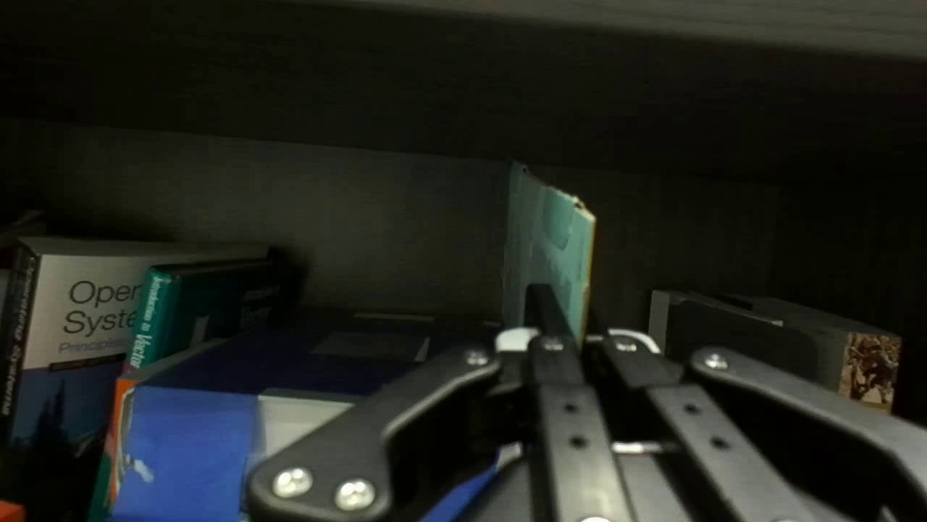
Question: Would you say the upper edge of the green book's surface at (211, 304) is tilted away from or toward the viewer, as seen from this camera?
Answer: Toward the viewer.

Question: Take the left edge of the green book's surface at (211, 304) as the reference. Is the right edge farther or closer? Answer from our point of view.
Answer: Farther.

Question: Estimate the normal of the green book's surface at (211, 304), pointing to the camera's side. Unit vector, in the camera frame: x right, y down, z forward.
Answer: (0.98, 0.16, -0.15)

